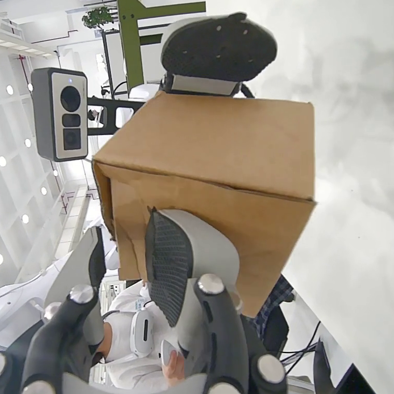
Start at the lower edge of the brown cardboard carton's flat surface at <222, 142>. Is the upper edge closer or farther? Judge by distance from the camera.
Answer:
Farther.
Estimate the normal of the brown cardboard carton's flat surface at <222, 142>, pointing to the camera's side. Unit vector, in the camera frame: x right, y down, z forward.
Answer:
[0.04, -0.70, -0.71]
